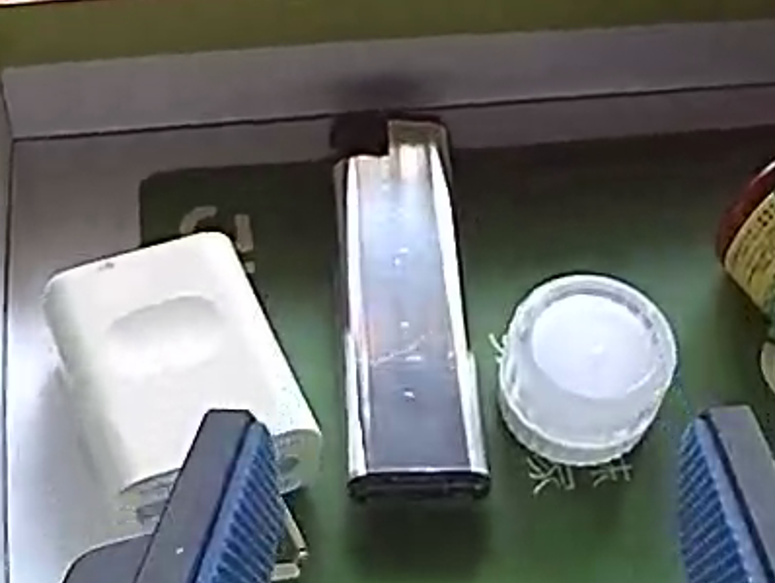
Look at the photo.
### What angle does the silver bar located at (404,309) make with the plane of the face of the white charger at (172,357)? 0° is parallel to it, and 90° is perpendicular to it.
0°

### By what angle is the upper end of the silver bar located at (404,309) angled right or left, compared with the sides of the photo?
4° left

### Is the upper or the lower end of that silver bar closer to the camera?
the lower end

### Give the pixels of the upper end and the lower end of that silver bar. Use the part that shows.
(390,114) and (420,504)

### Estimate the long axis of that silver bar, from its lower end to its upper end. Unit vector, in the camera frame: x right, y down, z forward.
[-0.05, -0.81, 0.58]

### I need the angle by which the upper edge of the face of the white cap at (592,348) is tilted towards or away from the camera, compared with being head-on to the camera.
29° away from the camera

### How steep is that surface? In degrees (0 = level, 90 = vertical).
6°

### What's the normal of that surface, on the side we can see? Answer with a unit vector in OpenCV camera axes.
[0.03, -0.52, -0.86]

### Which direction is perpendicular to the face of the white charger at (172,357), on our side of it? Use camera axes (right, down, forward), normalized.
[0.11, -0.58, -0.81]

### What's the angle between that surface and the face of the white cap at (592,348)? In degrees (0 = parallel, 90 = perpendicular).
6°

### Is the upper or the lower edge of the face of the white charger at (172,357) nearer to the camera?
the lower edge

